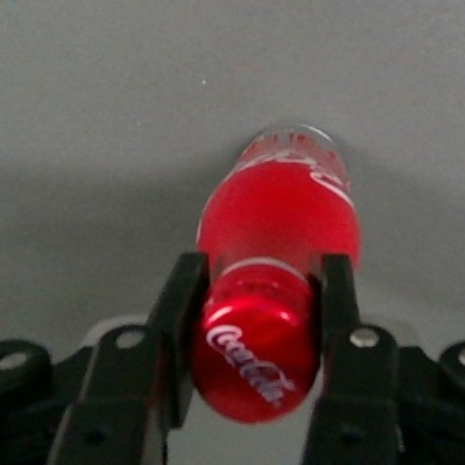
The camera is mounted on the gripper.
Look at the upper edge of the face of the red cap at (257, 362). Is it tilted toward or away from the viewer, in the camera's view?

Toward the viewer

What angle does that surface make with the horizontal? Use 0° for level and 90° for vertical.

6 deg

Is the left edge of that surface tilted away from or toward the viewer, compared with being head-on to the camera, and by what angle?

3 deg away from the viewer

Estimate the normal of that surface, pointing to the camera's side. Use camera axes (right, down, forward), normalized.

(-0.09, 0.37, -0.92)

